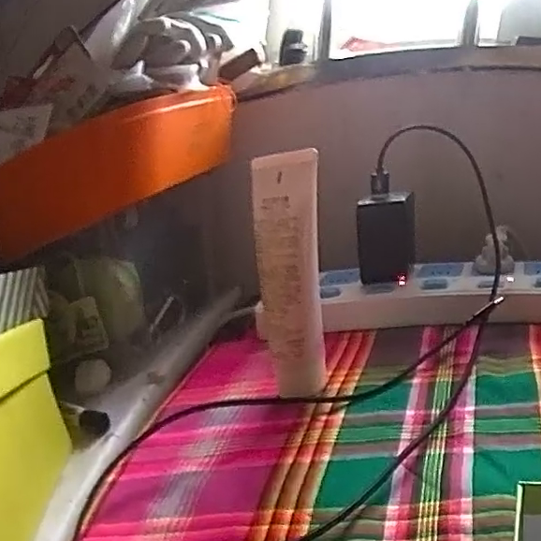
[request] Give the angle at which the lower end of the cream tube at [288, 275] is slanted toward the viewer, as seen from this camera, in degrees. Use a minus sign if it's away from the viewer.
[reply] -11
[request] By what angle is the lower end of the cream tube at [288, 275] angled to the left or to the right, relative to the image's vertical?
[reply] to the right by 4°
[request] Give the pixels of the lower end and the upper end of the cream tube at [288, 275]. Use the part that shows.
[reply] [301, 397] and [285, 152]
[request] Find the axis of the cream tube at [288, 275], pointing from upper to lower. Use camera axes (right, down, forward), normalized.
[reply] (0.15, 0.97, 0.17)
